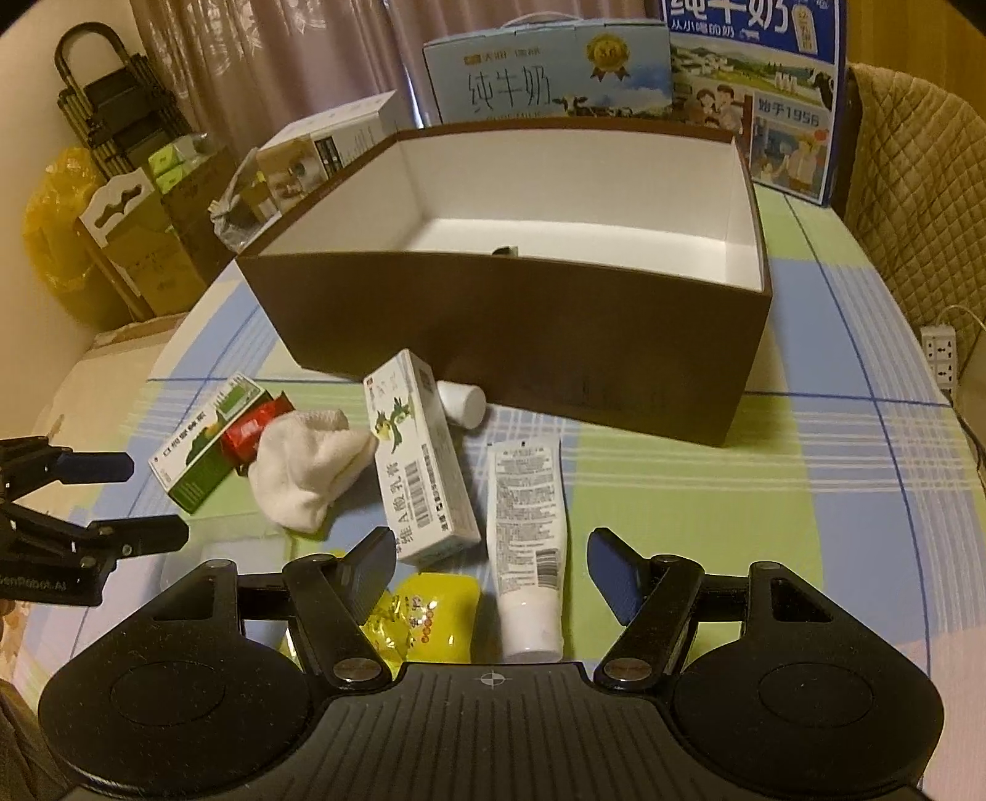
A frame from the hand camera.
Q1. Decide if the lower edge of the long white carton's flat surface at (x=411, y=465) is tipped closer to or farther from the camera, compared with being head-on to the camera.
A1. Closer

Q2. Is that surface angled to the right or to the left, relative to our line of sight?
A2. Left

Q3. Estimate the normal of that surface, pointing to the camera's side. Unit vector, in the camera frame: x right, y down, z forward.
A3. [-0.47, -0.40, -0.78]

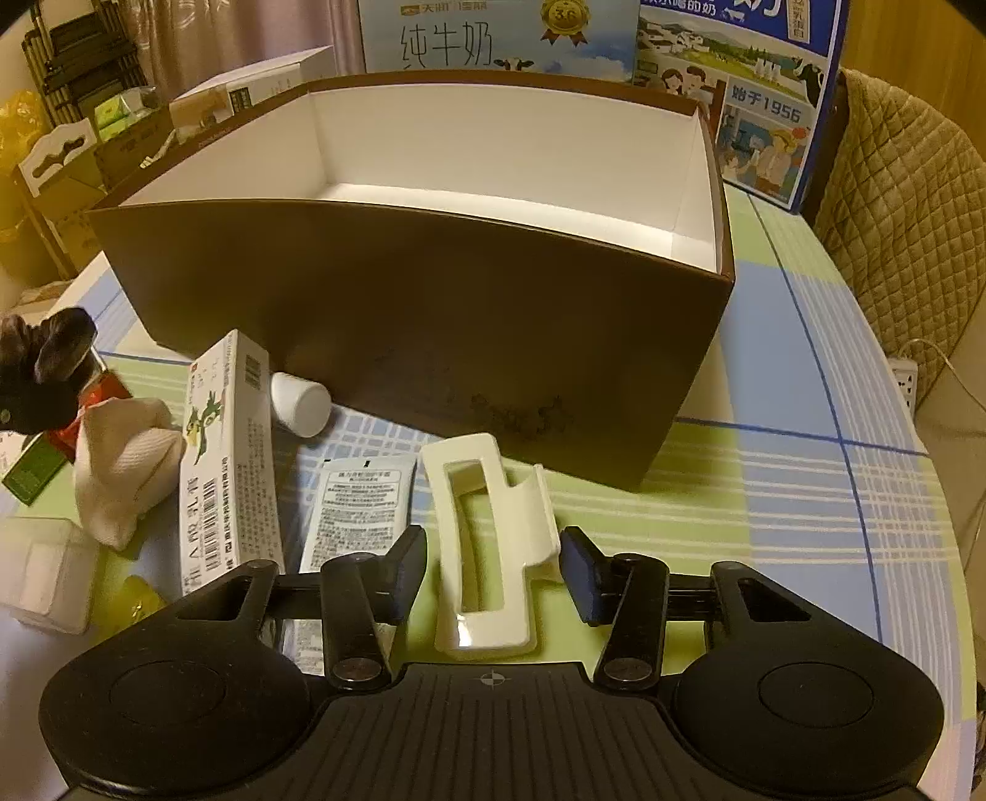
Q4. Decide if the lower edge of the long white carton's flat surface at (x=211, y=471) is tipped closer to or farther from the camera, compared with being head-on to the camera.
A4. Closer

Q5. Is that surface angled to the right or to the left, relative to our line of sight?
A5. Left

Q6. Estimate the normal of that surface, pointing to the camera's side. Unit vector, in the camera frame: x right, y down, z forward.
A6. [-0.31, -0.43, -0.85]

